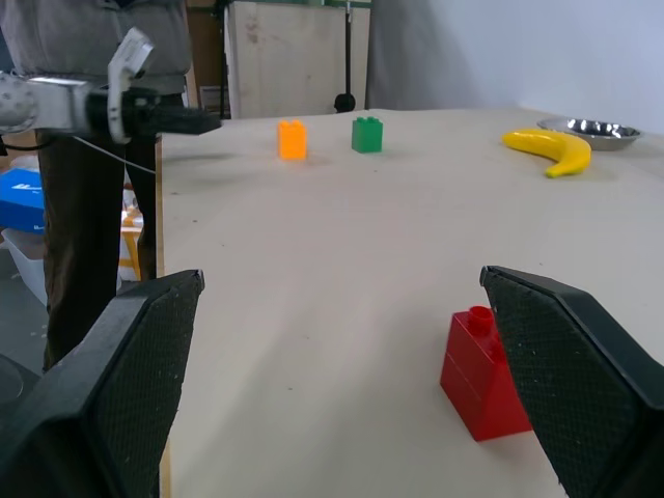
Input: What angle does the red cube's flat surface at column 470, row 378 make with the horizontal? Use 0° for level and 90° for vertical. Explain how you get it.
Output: Normal (right, down, forward): [-0.98, 0.03, -0.22]
Up: [0.01, -0.89, -0.46]
Result: 86°
